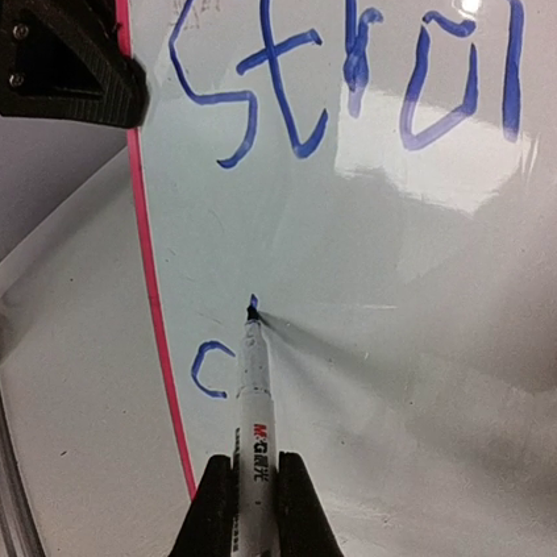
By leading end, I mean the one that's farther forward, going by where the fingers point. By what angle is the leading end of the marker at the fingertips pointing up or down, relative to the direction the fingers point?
1 degree down
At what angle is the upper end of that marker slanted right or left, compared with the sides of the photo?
1 degree left
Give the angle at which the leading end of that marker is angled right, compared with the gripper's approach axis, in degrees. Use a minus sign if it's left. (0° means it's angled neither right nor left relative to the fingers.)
-1
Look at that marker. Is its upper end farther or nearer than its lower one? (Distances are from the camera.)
farther
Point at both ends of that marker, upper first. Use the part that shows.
column 253, row 296 and column 258, row 556
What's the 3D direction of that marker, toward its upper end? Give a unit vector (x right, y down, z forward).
(-0.06, -0.50, 0.87)
